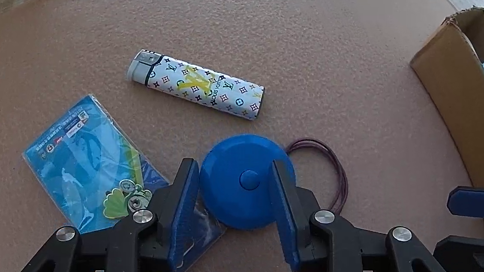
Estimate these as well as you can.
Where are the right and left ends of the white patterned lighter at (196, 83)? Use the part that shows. (261, 105) and (130, 60)
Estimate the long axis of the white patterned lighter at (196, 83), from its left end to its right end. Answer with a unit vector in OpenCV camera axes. x=0.94, y=0.32, z=0.07
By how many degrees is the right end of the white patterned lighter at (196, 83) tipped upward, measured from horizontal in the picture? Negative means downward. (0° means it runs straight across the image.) -19
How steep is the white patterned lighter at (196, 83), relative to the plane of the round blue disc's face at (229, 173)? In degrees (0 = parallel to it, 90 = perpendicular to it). 3°
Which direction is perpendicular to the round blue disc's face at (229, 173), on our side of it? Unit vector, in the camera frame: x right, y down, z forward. x=0.10, y=-0.25, z=-0.96
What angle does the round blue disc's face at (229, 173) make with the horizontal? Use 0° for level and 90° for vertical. 7°
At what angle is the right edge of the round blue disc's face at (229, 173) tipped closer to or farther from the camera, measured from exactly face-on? 3° farther
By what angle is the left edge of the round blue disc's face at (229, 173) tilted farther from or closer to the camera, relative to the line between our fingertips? 3° closer
